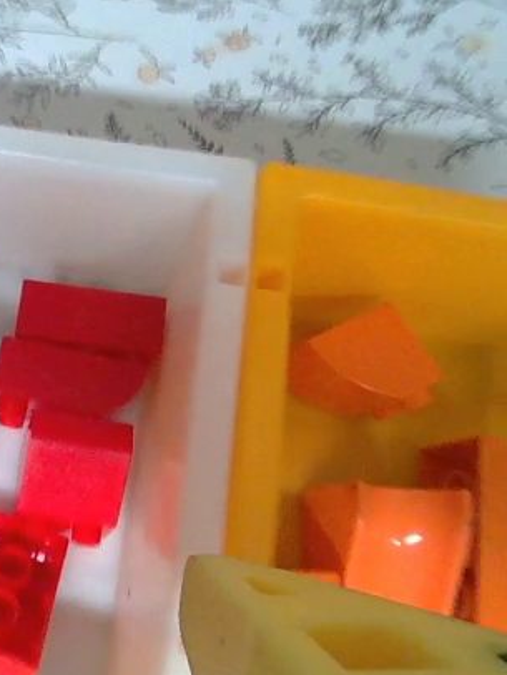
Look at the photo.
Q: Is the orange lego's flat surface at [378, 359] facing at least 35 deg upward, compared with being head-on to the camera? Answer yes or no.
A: no
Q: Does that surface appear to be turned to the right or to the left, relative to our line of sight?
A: right
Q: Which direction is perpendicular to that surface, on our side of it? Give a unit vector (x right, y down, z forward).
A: [0.32, -0.26, -0.91]
